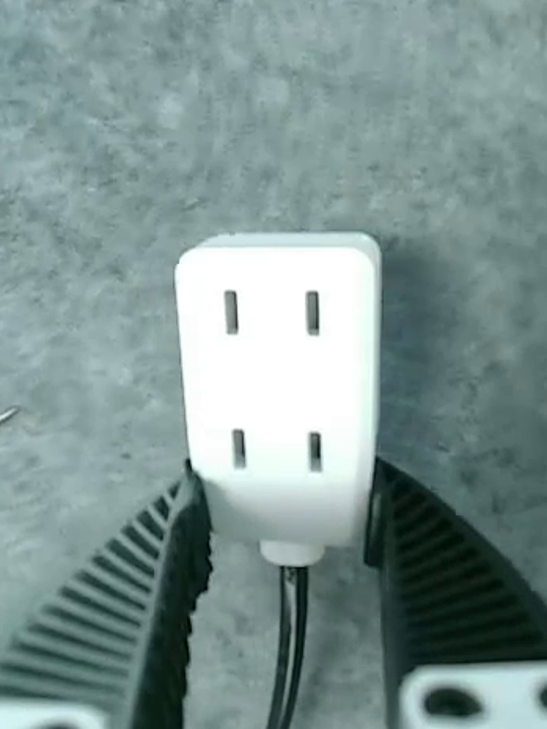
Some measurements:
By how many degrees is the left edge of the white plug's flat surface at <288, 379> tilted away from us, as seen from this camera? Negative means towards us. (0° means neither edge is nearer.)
7
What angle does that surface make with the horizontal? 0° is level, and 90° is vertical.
18 deg
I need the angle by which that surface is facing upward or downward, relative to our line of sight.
down by 20 deg
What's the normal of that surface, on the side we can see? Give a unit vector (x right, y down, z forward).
[-0.13, 0.32, -0.94]
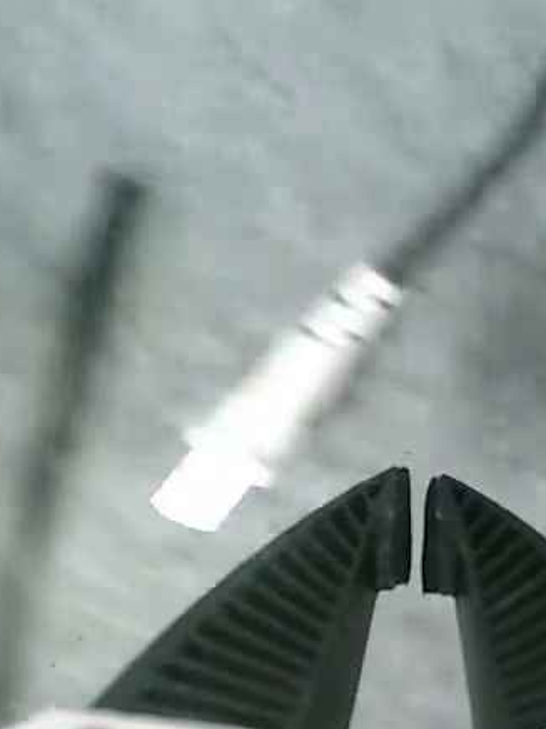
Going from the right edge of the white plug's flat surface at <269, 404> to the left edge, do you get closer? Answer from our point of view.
nope
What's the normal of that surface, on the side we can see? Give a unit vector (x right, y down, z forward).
[-0.20, 0.31, -0.93]
